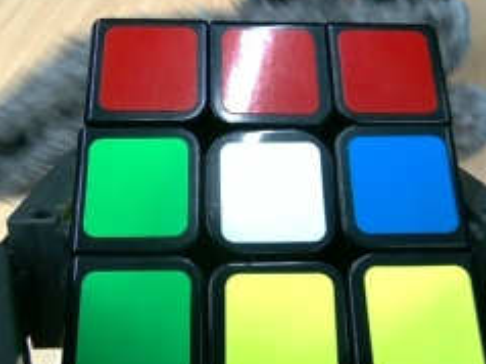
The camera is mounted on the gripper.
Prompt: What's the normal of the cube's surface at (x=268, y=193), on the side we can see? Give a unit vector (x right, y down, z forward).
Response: x=0.05, y=-0.23, z=-0.97

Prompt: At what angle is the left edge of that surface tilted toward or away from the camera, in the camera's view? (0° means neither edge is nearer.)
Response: Toward by 6 deg

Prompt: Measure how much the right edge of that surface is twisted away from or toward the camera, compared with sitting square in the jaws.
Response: 0 deg

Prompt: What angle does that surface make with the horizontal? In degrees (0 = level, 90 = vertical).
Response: 26 deg

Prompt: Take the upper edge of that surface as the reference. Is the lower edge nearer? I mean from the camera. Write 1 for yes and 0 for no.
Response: 1

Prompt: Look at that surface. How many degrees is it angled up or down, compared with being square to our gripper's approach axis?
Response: Up by 31 deg

